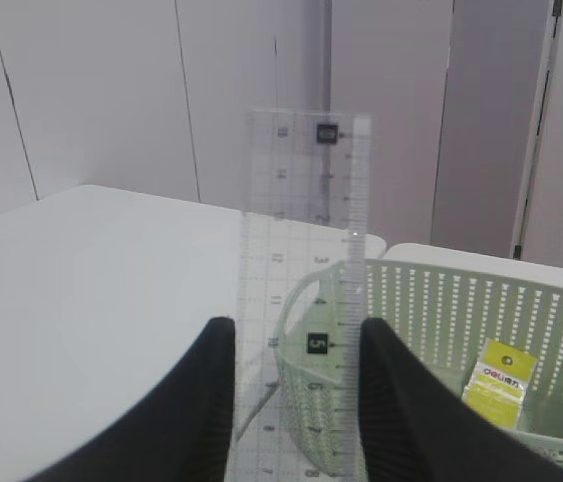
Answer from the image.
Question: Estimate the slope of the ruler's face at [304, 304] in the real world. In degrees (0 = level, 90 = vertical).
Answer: 67 degrees

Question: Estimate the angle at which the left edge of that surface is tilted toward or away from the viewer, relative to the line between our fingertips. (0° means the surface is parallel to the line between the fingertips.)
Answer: away by 1 degree

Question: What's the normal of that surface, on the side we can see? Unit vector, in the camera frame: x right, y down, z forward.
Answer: x=-0.03, y=0.05, z=-1.00

